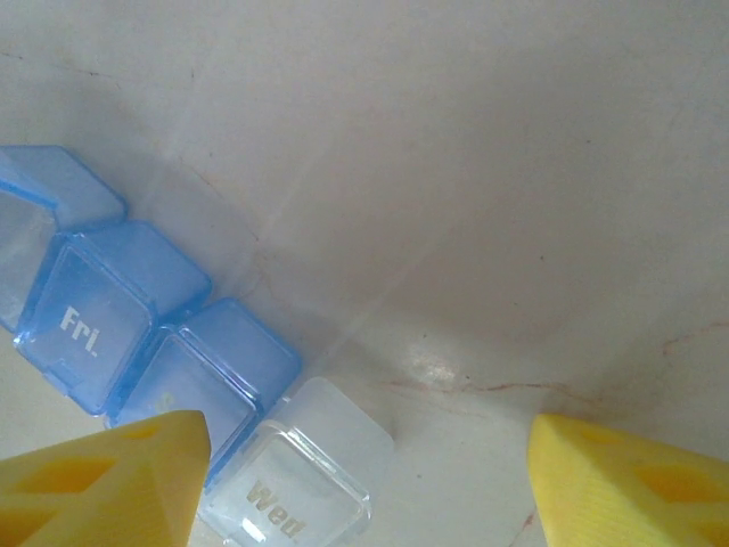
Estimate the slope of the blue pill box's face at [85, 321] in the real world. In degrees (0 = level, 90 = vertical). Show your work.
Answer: Normal (right, down, forward): (-0.28, 0.25, -0.93)
Up: (-0.31, 0.29, -0.90)
Result: 3 degrees
